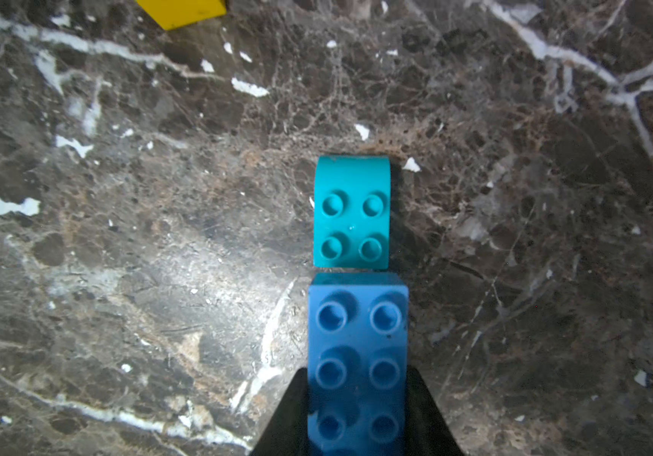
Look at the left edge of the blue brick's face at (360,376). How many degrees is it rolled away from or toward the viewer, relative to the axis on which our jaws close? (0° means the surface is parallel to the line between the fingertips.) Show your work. Normal (right, down, forward): [-0.08, 0.01, -1.00]
Line between the fingertips: [0.99, 0.01, -0.10]
Result: 1° toward the viewer
